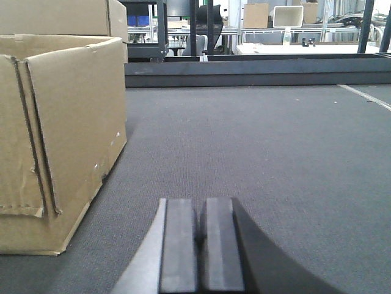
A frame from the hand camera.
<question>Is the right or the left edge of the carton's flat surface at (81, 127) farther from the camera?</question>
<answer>Right.</answer>
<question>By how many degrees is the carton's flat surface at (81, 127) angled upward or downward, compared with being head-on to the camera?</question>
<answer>Down by 6 degrees.</answer>
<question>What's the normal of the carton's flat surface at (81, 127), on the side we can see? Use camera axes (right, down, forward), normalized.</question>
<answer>x=1.00, y=0.05, z=-0.01</answer>
